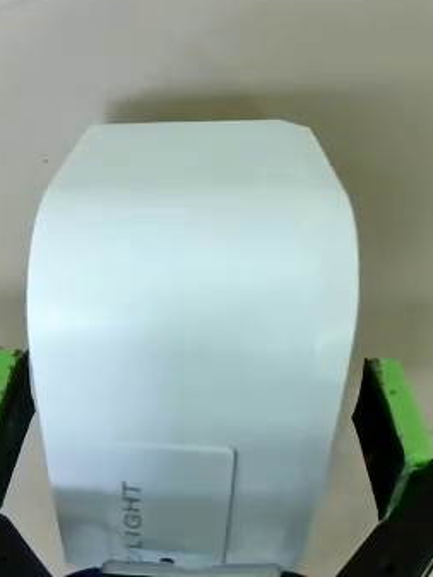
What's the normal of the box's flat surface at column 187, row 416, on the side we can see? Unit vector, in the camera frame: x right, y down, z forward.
x=0.05, y=0.41, z=-0.91
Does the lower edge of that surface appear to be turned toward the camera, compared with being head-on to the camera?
No
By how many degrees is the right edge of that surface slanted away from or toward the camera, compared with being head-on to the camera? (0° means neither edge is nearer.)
0°
